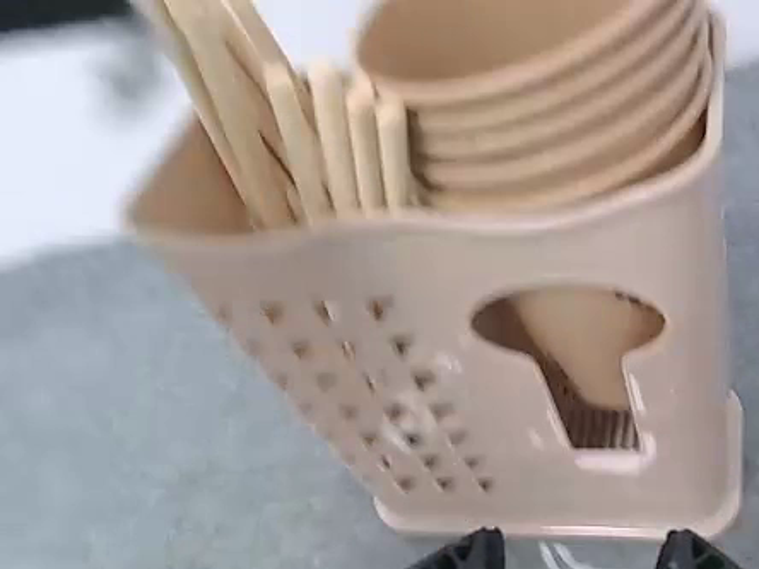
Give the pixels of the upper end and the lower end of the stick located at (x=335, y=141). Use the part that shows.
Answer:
(x=322, y=62) and (x=347, y=216)
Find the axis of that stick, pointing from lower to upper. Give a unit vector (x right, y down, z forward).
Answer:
(-0.08, -0.74, -0.67)
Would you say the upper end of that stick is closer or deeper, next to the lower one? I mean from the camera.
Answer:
closer
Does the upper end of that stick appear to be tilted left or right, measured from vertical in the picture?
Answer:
left
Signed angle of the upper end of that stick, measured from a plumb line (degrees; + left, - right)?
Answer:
-17
